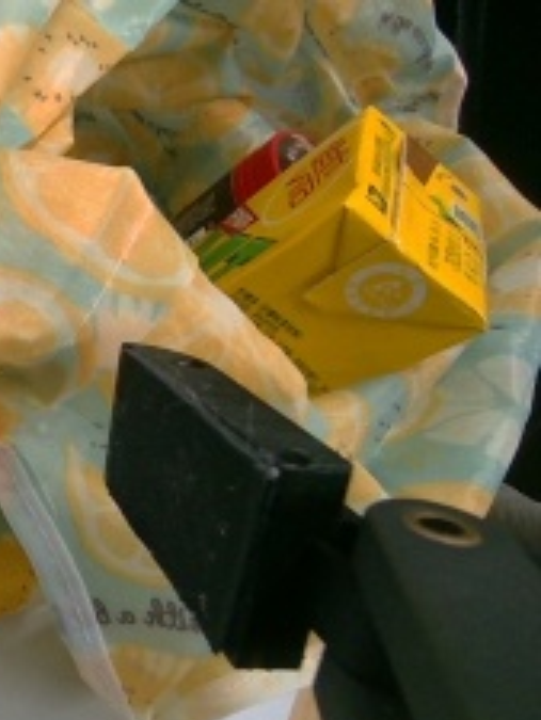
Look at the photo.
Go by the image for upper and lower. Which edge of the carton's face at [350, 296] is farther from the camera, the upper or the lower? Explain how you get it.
Normal (right, down, forward): x=-0.12, y=0.60, z=-0.79
Result: lower
